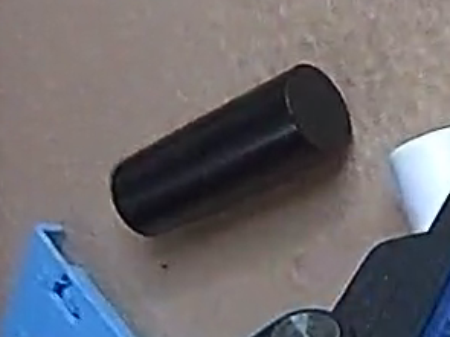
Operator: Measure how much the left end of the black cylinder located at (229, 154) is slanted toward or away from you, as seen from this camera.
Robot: Away from me by 41 degrees
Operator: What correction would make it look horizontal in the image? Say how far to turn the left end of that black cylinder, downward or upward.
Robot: Turn it upward by 26 degrees
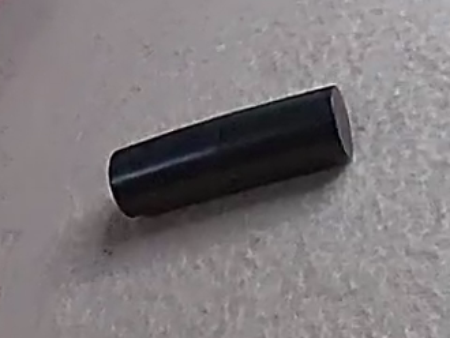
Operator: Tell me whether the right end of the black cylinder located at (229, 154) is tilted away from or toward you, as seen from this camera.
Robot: Toward me
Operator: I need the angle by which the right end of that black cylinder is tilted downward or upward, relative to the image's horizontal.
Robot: Upward by 17 degrees
